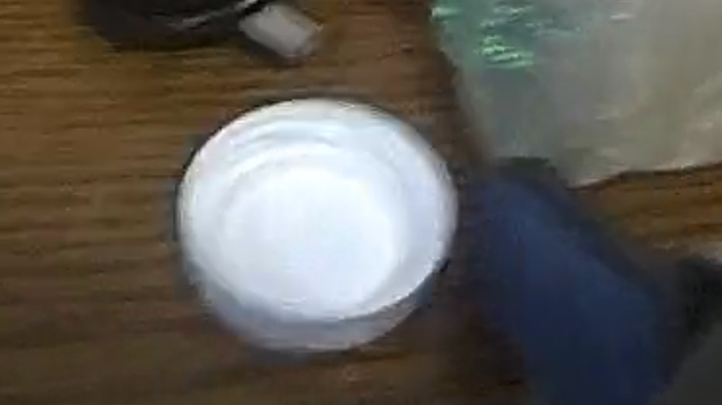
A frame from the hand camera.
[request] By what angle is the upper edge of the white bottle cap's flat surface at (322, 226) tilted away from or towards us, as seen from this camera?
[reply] 27 deg away from us
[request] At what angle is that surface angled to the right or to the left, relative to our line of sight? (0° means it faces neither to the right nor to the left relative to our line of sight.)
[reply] 7 deg to the right
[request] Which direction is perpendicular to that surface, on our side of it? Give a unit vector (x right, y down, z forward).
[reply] x=0.13, y=-0.47, z=-0.87
